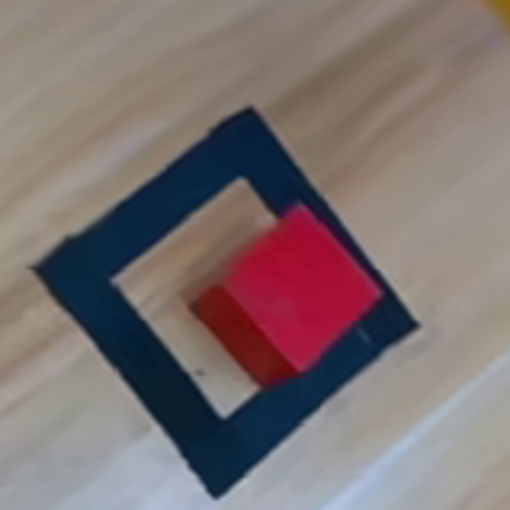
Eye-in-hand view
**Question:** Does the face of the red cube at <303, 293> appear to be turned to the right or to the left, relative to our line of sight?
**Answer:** To the right.

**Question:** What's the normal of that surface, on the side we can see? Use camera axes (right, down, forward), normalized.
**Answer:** (0.34, -0.24, -0.91)

